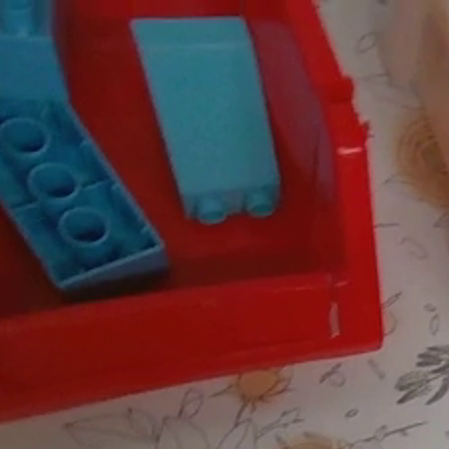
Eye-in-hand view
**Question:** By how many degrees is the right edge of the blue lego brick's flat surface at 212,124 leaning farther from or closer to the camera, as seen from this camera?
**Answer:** Farther by 7°

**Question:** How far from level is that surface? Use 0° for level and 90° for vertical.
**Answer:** 50°

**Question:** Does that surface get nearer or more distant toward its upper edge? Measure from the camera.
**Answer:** Nearer

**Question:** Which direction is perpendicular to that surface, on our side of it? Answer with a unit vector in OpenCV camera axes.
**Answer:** x=0.12, y=0.34, z=-0.93

